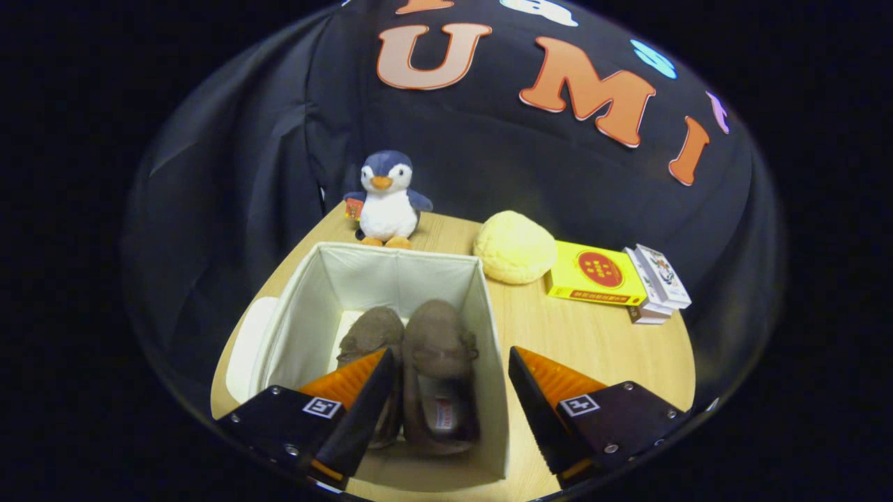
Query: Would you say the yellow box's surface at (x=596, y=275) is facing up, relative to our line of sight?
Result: Yes
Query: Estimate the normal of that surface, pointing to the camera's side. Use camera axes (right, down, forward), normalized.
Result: [0.02, -0.74, -0.67]
